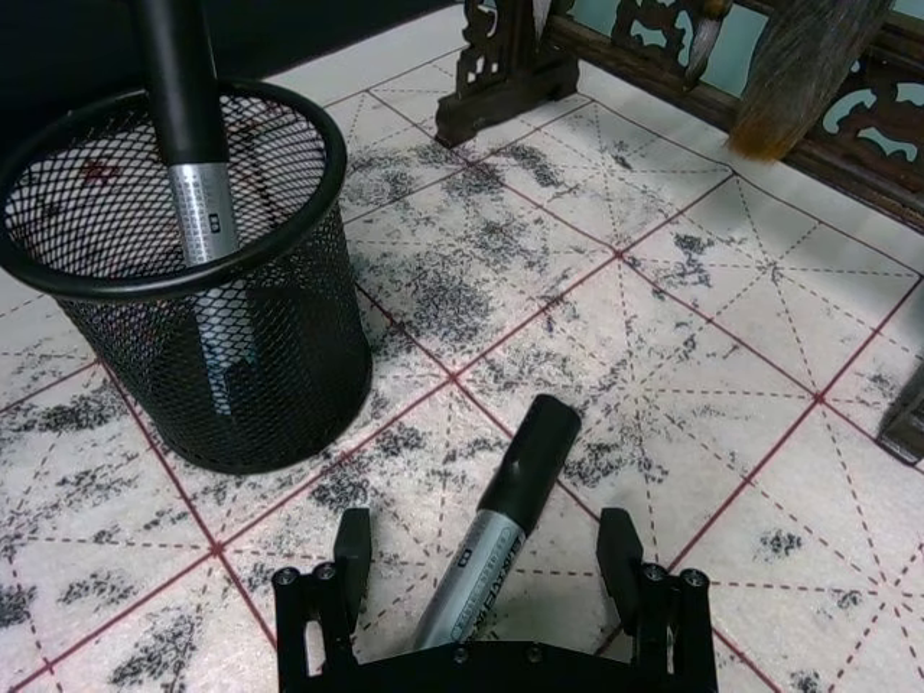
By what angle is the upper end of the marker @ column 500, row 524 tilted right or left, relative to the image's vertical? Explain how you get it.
Ends: upper column 559, row 400; lower column 435, row 661
Result: 26 degrees right.
